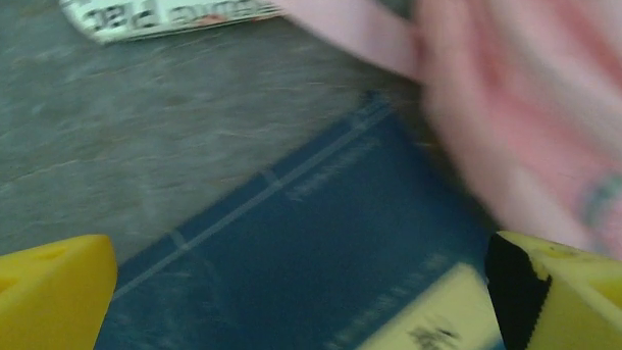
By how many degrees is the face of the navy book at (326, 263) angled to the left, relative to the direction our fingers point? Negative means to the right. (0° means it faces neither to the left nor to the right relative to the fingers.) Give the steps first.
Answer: Normal (right, down, forward): [0.11, -0.13, -0.99]
Fingers: [-0.03, -0.58, 0.81]
Result: -7
